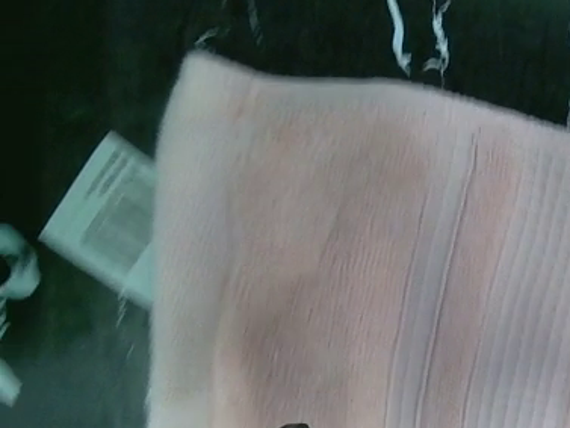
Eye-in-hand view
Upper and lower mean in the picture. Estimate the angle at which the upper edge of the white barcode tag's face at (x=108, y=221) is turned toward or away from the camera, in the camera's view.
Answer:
Toward by 6°
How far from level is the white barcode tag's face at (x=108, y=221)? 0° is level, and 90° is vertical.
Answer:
0°
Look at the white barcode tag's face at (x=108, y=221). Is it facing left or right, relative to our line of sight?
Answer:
Left
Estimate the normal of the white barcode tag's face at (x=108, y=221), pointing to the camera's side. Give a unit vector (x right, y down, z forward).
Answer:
(-0.15, 0.06, -0.99)
